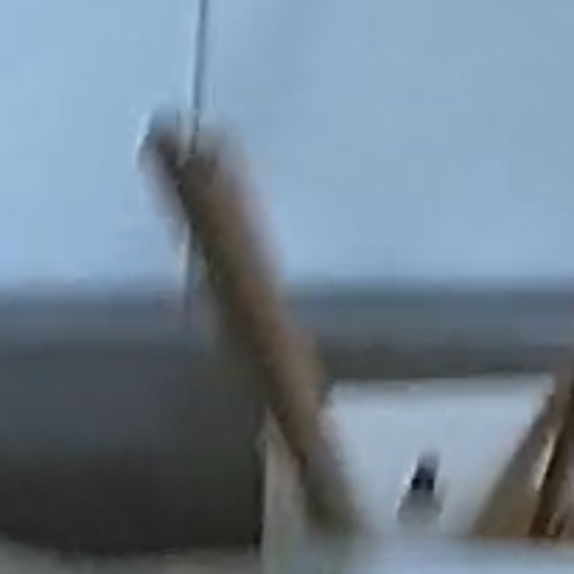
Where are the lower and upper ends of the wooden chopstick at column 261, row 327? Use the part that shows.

column 348, row 538 and column 177, row 116

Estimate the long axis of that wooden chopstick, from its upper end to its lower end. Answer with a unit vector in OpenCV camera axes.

[0.27, 0.71, 0.64]

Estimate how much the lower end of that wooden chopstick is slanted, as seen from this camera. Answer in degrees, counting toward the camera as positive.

-42

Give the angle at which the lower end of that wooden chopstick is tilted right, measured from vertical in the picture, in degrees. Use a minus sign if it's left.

22

